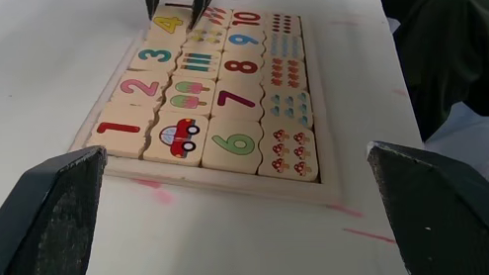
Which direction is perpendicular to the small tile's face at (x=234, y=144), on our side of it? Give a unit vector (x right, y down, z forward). [0.12, -0.74, -0.66]
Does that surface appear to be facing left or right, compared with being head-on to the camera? right
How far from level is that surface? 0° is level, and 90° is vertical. 0°
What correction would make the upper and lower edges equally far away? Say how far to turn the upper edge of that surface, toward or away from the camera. turn it toward the camera by 47°
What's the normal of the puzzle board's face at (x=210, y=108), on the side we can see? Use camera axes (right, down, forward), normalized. [0.12, -0.74, -0.66]
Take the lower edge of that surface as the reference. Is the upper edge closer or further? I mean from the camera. further
